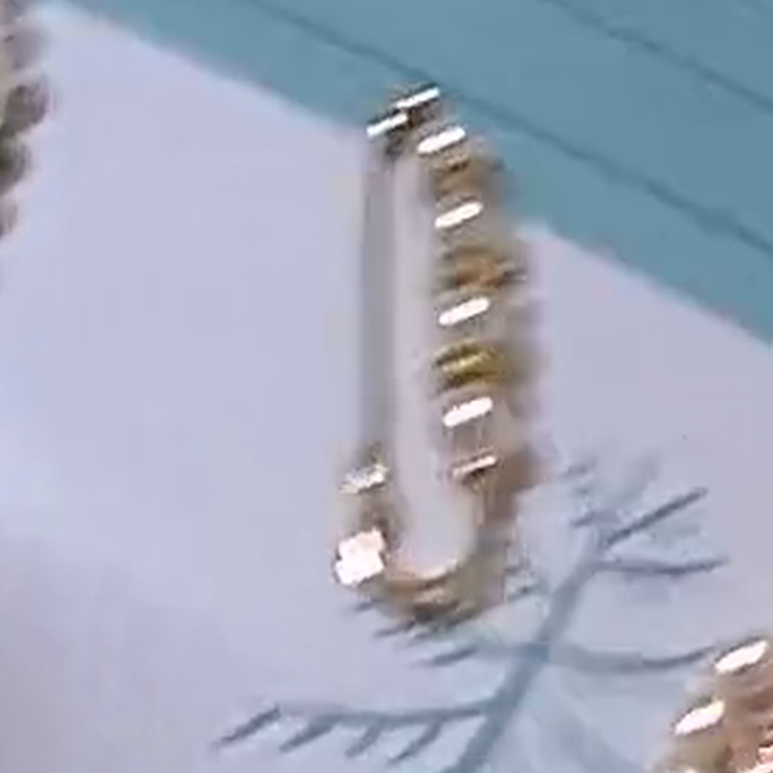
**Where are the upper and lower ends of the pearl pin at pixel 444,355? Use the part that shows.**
437,88 and 444,623

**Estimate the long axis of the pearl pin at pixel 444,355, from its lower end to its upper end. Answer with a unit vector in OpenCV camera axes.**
[0.01, -0.87, 0.50]

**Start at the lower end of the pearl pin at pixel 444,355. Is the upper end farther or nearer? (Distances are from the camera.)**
Farther

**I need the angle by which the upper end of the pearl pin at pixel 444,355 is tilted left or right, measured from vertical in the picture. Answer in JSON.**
{"direction": "left", "degrees": 1}

